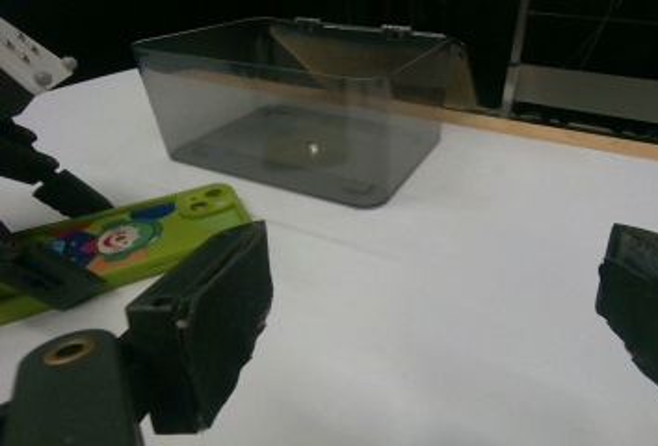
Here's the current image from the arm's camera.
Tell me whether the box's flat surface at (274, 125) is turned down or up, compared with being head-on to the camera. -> Down.
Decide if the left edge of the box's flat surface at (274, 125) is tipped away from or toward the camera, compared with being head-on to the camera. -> Away from the camera.
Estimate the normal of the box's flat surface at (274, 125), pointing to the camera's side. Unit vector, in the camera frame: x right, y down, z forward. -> (-0.51, 0.53, -0.67)
